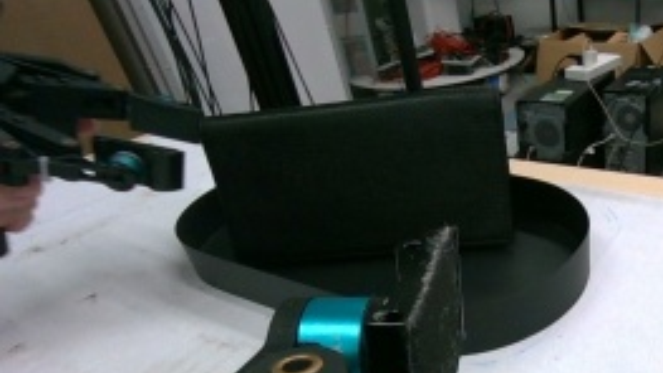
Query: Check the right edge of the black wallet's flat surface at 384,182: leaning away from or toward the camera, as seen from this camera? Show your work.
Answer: Normal (right, down, forward): [-0.40, 0.02, -0.92]
Result: Toward.
